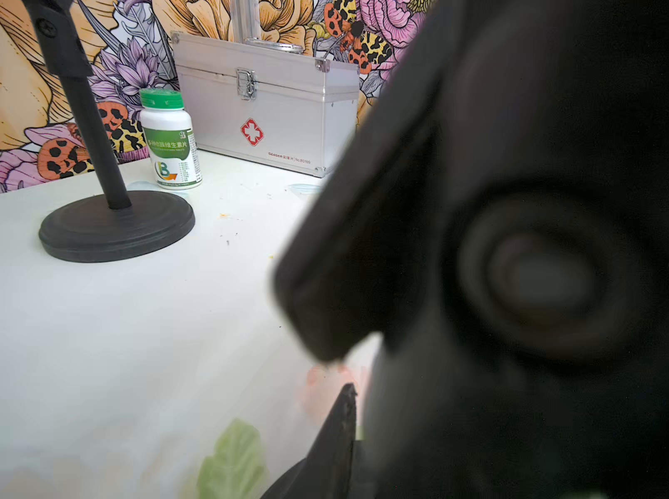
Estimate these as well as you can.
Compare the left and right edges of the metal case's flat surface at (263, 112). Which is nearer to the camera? right
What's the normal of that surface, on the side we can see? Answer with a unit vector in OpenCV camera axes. x=-0.40, y=0.46, z=-0.79
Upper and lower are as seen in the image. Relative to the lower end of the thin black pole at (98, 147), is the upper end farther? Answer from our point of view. no
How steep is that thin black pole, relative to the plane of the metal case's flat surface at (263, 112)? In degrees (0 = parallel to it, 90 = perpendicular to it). 5 degrees
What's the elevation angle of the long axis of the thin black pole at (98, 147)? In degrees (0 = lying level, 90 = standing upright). 84 degrees
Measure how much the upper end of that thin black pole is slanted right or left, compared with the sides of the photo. left by 21 degrees
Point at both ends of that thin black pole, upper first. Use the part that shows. (71, 76) and (121, 208)
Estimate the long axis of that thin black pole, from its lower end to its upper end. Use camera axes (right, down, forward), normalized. x=0.08, y=-0.79, z=-0.61
